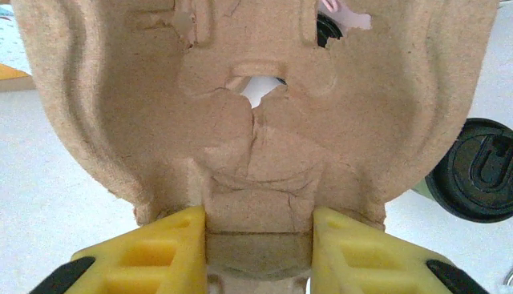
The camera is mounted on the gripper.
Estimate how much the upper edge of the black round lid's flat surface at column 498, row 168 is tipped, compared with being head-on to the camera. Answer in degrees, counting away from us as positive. -6
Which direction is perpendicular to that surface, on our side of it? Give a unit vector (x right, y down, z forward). (-0.17, 0.05, -0.98)
